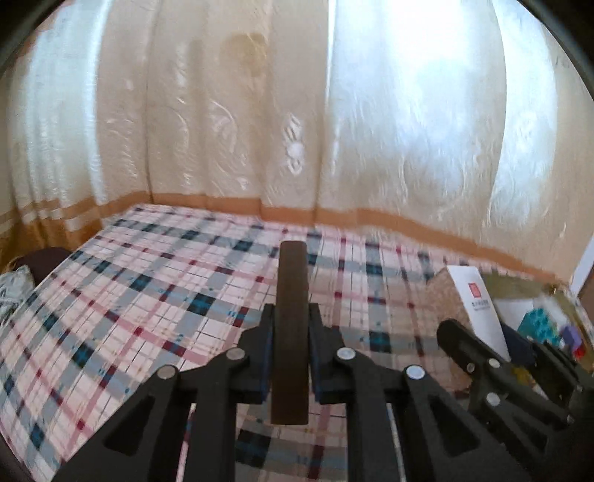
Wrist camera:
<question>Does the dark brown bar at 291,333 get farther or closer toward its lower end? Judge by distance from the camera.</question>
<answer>closer</answer>
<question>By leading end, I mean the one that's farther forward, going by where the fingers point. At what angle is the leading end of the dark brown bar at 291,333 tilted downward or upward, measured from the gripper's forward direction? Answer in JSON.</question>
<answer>{"direction": "up", "degrees": 39}</answer>
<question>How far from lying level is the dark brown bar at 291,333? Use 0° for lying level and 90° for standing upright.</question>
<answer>20 deg</answer>
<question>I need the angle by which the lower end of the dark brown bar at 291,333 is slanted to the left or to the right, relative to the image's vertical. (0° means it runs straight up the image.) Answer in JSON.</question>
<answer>{"direction": "left", "degrees": 2}</answer>
